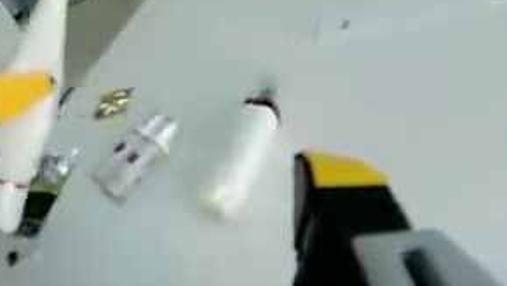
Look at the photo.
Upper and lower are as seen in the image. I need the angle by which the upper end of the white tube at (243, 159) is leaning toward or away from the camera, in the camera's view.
Away from the camera by 21 degrees.

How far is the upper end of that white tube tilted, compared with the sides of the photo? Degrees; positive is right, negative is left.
23

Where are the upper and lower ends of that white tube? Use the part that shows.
(267, 100) and (217, 216)

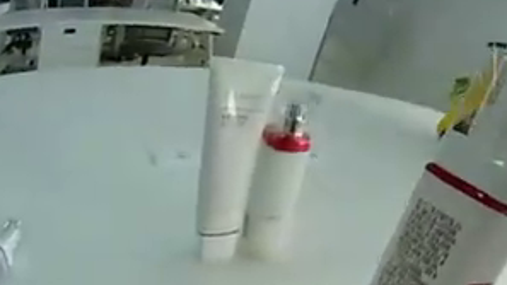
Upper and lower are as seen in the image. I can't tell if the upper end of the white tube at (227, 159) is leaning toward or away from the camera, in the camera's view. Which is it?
Toward the camera.

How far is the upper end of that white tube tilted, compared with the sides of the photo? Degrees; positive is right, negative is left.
9

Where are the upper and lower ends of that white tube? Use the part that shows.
(247, 60) and (215, 261)

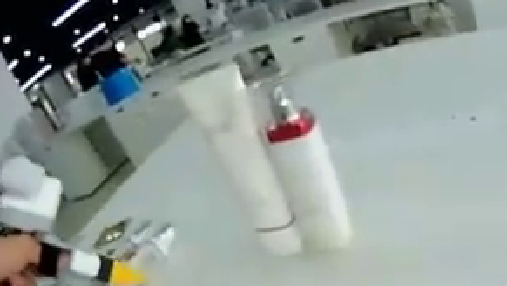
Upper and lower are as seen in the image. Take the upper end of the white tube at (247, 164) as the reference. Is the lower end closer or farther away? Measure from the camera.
Farther away.

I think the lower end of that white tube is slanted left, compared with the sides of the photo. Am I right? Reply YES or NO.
NO

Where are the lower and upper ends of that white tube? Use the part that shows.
(285, 256) and (206, 74)

